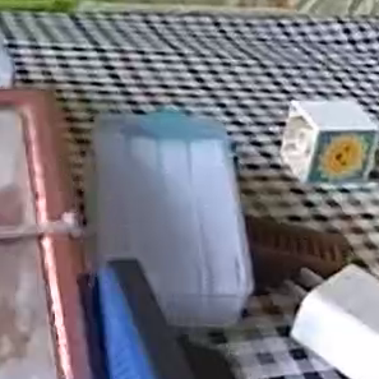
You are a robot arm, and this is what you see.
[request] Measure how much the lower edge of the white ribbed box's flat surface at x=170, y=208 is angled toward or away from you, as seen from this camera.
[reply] 36 degrees toward
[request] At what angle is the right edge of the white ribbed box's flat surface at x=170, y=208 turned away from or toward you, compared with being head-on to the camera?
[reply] 17 degrees away
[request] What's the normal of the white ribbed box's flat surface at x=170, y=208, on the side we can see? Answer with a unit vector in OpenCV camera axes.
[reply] (0.26, -0.58, -0.77)
